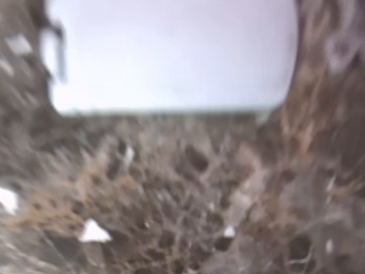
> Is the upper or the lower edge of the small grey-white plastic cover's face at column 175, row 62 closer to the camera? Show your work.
Normal (right, down, forward): [0.26, -0.23, -0.94]
Result: the lower edge
